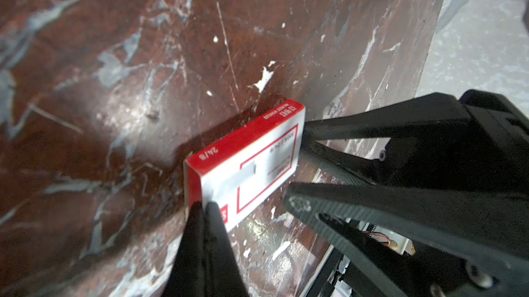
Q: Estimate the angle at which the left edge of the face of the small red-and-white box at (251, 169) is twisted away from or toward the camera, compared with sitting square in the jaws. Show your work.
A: Normal (right, down, forward): [0.77, 0.45, -0.45]
Line between the fingertips: [0.97, -0.04, 0.23]
Result: Toward the camera by 39 deg.
